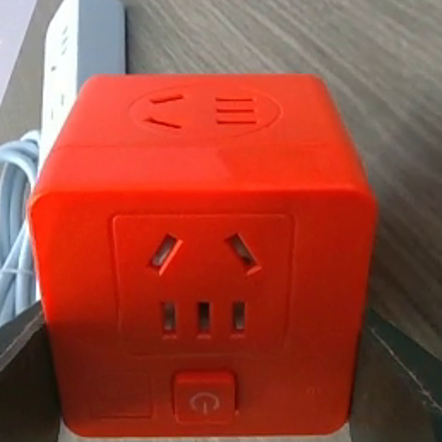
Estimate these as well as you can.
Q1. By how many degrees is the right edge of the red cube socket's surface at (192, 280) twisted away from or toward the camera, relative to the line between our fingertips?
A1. away from the camera by 1°

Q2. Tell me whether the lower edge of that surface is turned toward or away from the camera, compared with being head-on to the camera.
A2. away from the camera

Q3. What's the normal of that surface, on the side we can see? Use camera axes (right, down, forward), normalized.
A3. x=0.01, y=0.43, z=-0.90

